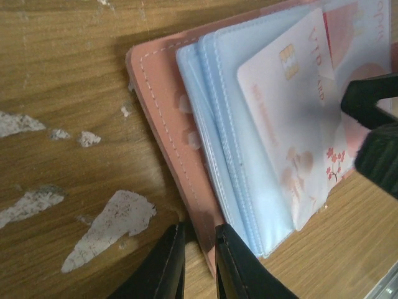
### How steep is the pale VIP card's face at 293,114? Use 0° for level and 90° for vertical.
2 deg.

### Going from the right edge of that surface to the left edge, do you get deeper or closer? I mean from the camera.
Closer.

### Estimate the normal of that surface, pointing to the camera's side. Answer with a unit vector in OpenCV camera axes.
x=0.55, y=0.16, z=-0.82

